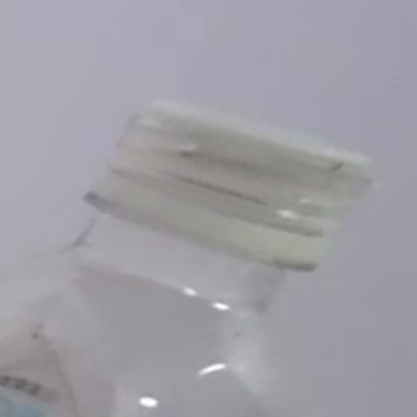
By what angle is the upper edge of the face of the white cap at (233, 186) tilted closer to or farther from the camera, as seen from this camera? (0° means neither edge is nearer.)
Closer by 2°
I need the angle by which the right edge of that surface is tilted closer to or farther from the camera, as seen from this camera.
Closer by 4°
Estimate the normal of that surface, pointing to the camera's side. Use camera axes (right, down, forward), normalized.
[-0.08, 0.05, -1.00]
